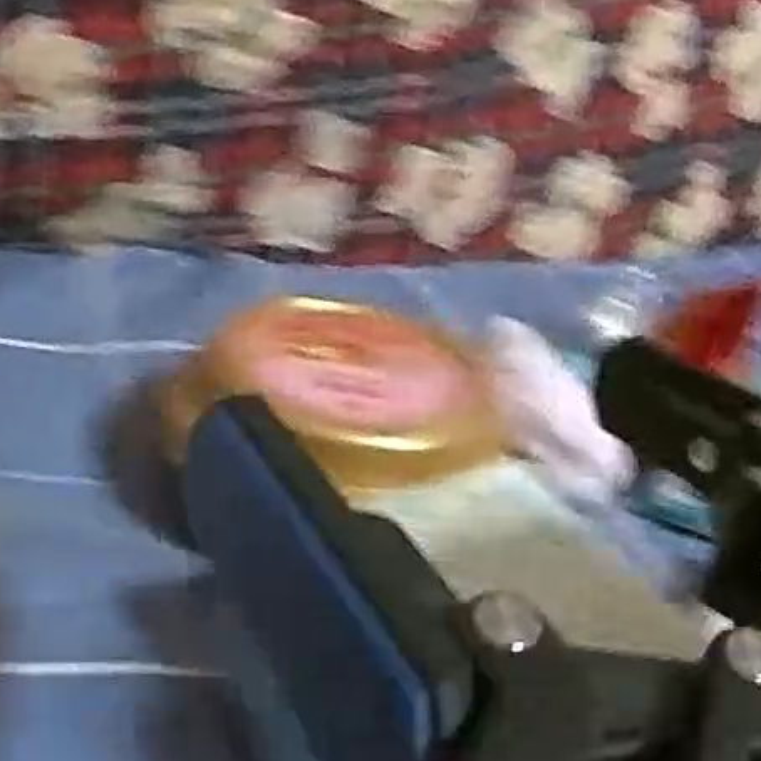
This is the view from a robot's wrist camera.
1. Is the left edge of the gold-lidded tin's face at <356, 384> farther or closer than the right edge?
closer
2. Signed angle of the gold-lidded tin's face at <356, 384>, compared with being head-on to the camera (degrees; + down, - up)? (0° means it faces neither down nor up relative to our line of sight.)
-61
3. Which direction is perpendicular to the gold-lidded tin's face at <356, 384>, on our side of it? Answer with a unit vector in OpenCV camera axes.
(0.24, -0.85, -0.47)
